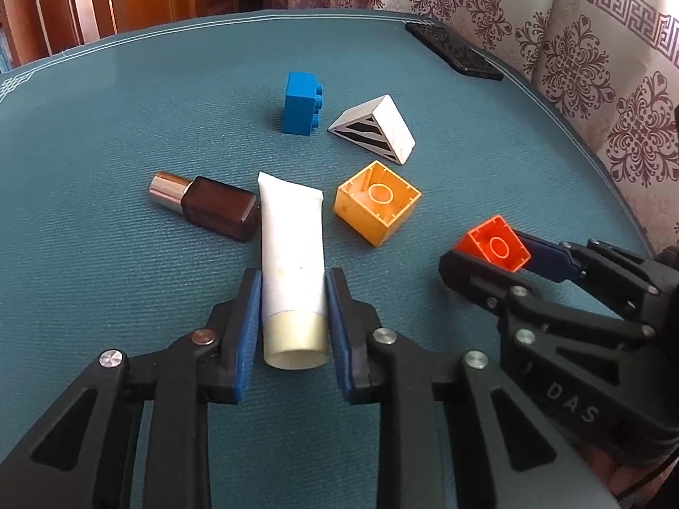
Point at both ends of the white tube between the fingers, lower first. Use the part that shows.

<298, 370> and <287, 170>

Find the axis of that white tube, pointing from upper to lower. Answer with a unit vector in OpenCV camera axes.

x=0.14, y=0.82, z=-0.56

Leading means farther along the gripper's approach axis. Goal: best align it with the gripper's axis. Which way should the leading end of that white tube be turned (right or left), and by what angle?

Turn it right by 3°.

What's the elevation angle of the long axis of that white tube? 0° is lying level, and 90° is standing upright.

5°.

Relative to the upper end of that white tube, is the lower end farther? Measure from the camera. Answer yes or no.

No.

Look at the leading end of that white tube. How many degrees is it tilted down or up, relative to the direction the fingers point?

Up by 30°.

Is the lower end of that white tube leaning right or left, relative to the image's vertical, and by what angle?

Right by 3°.

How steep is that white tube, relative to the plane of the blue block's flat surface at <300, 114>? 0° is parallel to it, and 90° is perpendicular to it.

80°.

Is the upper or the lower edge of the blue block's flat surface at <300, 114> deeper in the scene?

The lower edge.

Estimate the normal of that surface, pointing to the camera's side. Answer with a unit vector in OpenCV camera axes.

x=-0.01, y=0.88, z=-0.48

